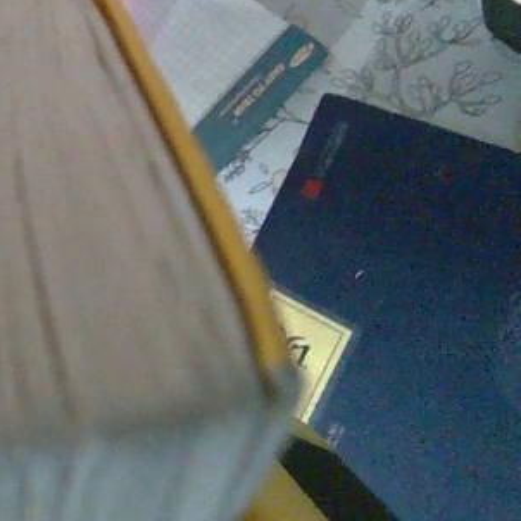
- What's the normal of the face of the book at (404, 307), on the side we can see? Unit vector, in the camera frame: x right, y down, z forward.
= [-0.27, -0.09, -0.96]
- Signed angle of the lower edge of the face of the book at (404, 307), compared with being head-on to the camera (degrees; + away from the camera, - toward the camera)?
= -2
